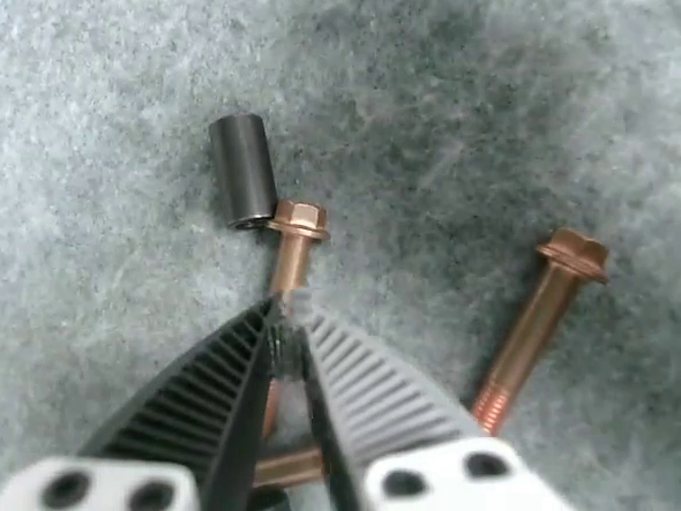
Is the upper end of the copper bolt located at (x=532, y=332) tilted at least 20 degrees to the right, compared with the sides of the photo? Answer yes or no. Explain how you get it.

Ends: upper (x=589, y=237); lower (x=478, y=425)
Result: Yes

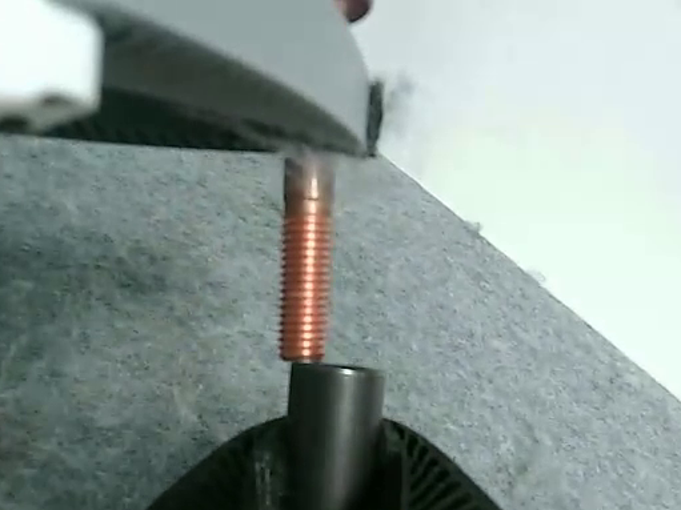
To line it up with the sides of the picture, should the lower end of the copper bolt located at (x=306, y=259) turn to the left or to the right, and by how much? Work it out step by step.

Ends: lower (x=301, y=360); upper (x=310, y=153)
Result: Turn it 3 degrees right

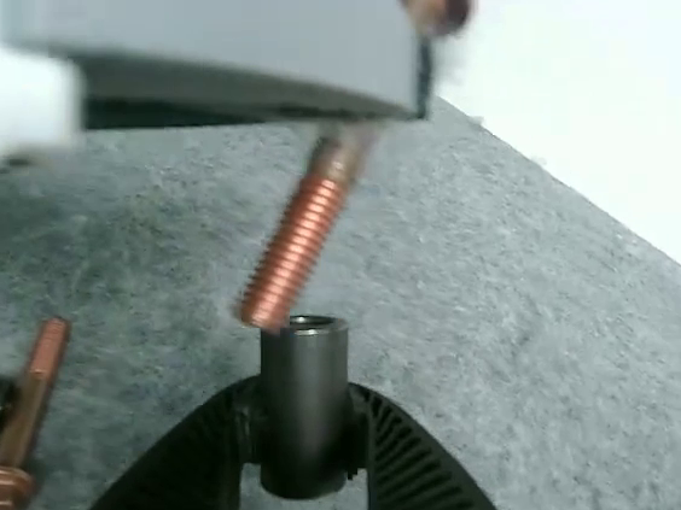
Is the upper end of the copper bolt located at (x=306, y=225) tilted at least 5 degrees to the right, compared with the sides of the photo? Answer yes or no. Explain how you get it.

Ends: upper (x=357, y=118); lower (x=257, y=328)
Result: Yes

